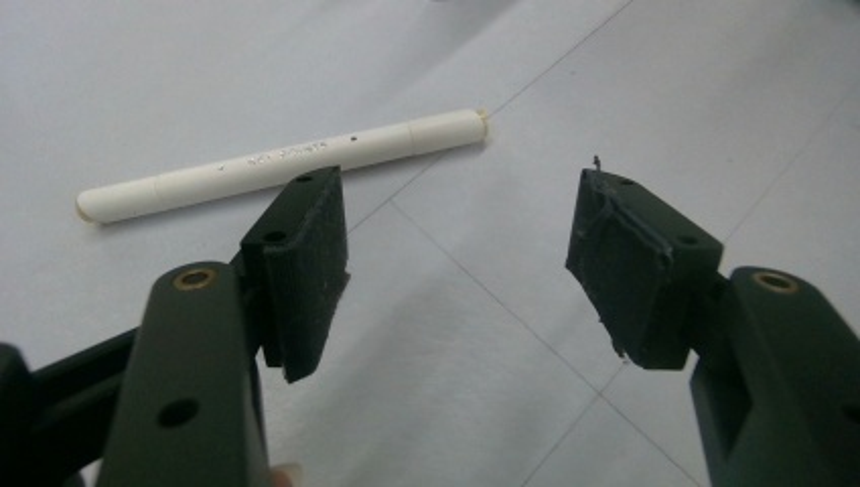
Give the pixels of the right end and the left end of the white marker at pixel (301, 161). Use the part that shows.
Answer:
(486, 121) and (77, 211)
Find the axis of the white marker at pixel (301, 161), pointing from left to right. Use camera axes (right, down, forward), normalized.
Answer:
(0.97, -0.23, 0.05)
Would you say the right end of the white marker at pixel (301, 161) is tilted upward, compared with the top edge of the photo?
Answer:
Yes
